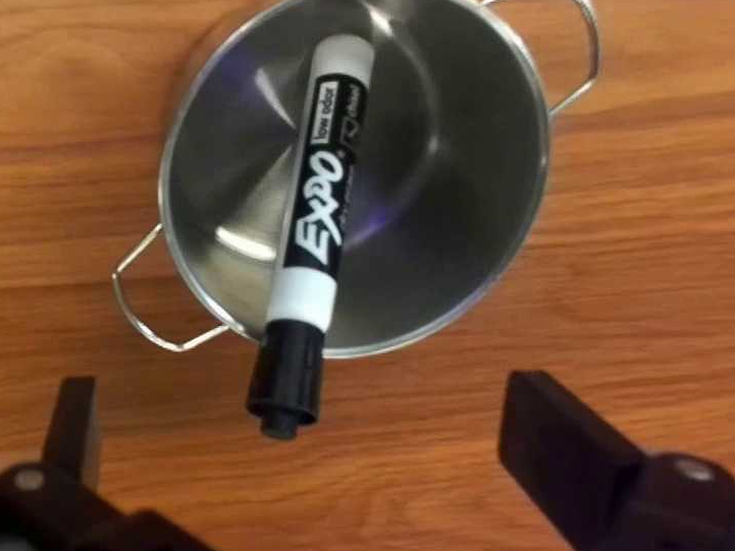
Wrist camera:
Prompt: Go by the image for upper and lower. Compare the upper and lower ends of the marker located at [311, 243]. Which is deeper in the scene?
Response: Upper

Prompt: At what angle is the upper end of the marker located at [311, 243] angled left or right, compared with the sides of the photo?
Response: Right by 10°

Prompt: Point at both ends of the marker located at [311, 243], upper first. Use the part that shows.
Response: [349, 35] and [276, 438]

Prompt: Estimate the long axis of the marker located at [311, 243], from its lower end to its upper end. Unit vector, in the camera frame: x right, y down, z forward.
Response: x=0.13, y=-0.91, z=0.40

